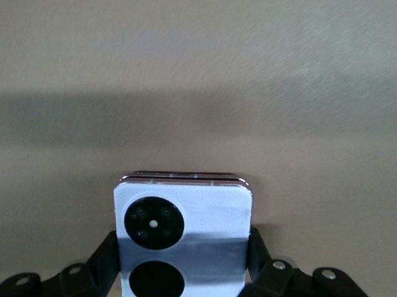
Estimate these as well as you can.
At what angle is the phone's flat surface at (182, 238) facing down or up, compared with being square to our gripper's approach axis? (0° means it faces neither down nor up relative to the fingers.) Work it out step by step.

Normal (right, down, forward): (0.02, 0.22, -0.98)
Fingers: (0.00, -0.11, 0.99)
Result: 6° down.

